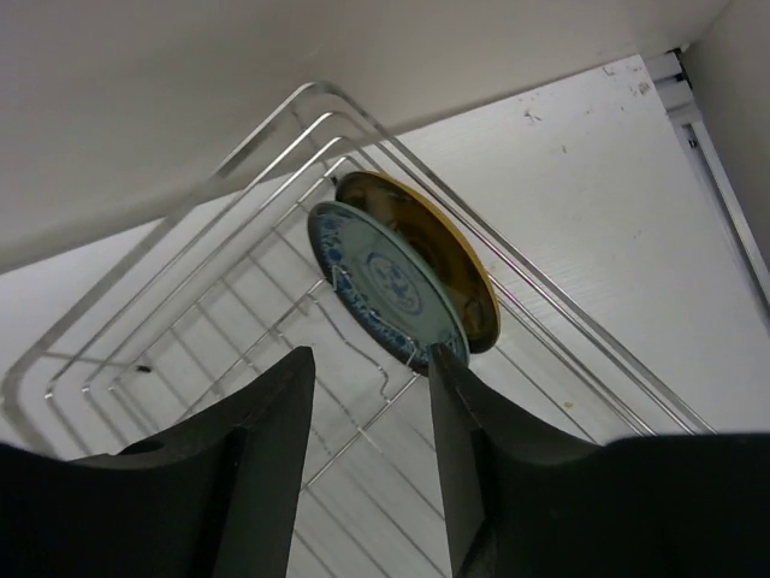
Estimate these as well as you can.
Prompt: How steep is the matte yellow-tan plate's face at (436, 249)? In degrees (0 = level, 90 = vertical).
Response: 65°

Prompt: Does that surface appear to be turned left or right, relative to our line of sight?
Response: left

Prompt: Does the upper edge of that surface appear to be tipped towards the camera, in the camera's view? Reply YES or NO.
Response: YES

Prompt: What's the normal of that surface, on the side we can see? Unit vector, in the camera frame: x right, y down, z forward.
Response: [-0.70, 0.56, -0.44]

